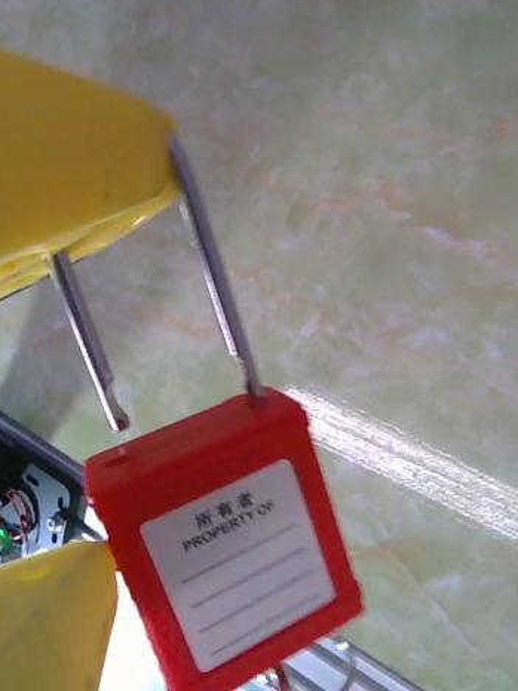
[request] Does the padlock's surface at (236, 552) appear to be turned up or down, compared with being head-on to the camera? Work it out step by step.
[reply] Normal (right, down, forward): [0.21, 0.10, -0.97]
Result: down
